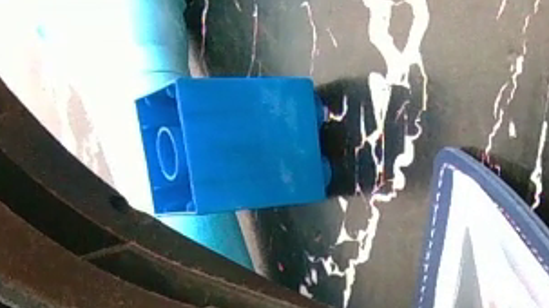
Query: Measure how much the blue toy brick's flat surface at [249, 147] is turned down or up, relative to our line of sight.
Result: 7° up
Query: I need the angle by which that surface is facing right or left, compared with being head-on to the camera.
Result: 28° right
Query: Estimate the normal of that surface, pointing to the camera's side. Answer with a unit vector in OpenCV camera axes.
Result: [0.50, -0.09, -0.86]
